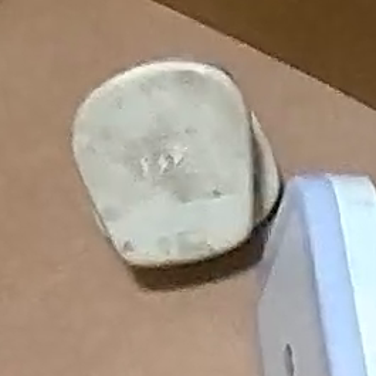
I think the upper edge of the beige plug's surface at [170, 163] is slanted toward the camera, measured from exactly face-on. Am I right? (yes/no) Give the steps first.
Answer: Normal (right, down, forward): [-0.13, 0.20, -0.97]
Result: yes
